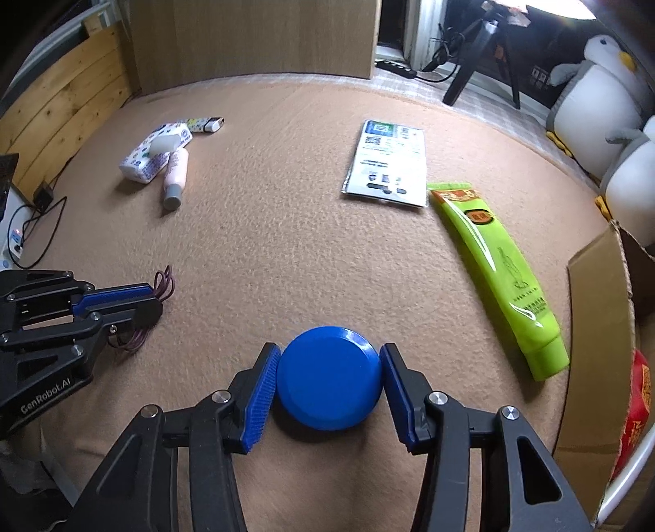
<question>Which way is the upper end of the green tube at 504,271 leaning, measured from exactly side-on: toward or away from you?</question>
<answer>Away.</answer>
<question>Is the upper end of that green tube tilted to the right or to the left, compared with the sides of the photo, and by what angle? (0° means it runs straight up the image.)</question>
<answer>28° left.</answer>
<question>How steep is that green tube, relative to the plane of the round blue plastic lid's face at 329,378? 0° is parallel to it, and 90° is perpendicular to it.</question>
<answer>11°.</answer>
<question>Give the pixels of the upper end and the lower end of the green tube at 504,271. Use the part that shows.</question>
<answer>441,174 and 547,378</answer>
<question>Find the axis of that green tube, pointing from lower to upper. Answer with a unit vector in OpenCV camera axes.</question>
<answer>[-0.22, -0.82, 0.53]</answer>
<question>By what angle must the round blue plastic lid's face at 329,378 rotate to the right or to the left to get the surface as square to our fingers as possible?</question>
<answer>Turn it 3° right.</answer>
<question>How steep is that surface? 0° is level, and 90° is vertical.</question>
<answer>6°.</answer>
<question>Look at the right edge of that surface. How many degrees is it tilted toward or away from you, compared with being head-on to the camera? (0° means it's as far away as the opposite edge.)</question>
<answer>2° toward.</answer>
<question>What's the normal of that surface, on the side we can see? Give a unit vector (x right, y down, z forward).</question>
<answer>[-0.05, -0.35, -0.93]</answer>
